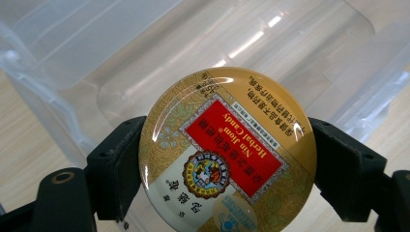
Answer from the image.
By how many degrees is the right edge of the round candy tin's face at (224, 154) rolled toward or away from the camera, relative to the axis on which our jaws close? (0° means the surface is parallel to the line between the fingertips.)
away by 1 degree
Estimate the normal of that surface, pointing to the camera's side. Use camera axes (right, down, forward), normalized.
x=0.01, y=-0.07, z=-1.00
